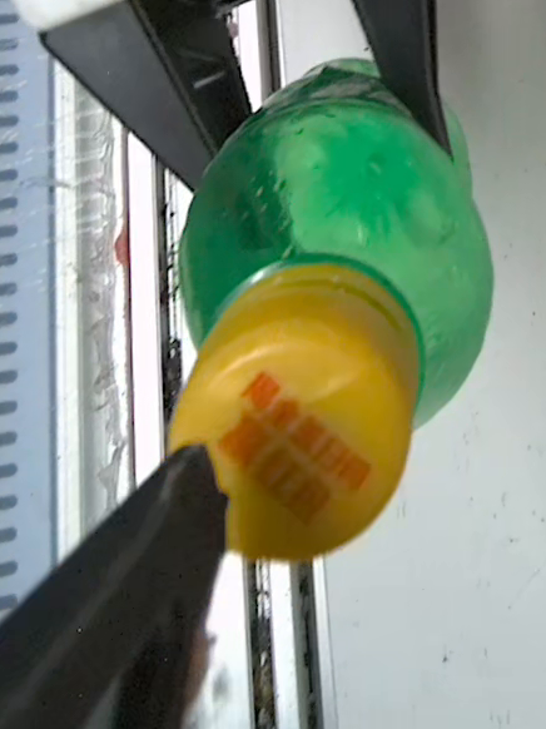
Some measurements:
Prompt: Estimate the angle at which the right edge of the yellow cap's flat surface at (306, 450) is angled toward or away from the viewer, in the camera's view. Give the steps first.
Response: Normal (right, down, forward): x=-0.14, y=0.45, z=-0.88
Result: 7° toward

